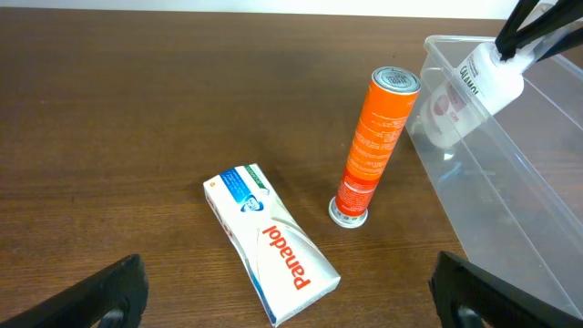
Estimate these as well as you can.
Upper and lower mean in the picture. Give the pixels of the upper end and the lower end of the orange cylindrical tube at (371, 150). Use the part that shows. (402, 68) and (341, 226)
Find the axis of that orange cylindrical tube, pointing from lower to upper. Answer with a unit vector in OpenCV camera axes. x=0.06, y=-0.65, z=-0.76
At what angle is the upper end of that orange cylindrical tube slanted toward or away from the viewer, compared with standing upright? Toward by 2 degrees
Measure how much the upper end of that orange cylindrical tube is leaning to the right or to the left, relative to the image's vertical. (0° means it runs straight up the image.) Right by 21 degrees
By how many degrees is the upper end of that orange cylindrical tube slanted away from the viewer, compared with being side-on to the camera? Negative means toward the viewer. -47
